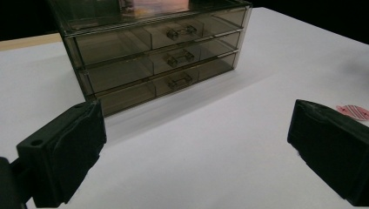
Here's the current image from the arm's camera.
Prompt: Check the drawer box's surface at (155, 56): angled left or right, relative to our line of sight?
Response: Right.

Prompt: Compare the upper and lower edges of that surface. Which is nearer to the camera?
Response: Upper.

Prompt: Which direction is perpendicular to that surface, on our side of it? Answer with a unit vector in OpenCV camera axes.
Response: x=0.56, y=0.57, z=-0.60

